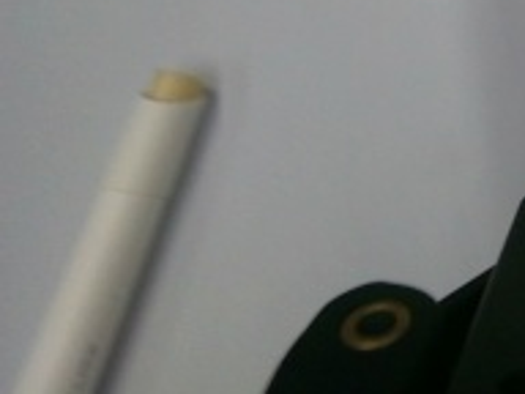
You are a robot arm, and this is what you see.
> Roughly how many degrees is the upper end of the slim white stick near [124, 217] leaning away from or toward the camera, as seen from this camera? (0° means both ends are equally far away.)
5° toward the camera.
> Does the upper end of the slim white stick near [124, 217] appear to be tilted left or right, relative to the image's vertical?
Right.
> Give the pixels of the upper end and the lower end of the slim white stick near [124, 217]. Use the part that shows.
[182, 74] and [49, 392]
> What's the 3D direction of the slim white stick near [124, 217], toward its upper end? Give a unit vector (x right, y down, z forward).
x=0.26, y=-0.97, z=-0.02
